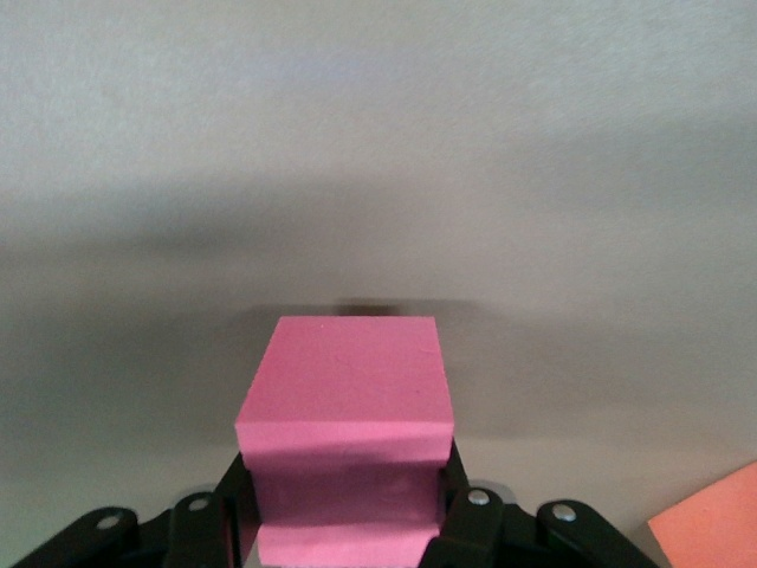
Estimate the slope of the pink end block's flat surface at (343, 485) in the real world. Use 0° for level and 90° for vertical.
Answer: 5 degrees
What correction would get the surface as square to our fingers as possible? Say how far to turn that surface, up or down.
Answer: Turn it 16 degrees up
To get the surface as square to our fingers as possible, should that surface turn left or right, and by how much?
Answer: 0 degrees
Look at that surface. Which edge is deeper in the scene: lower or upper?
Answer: Lower
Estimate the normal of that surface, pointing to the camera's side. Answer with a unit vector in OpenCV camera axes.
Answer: x=0.01, y=0.37, z=-0.93
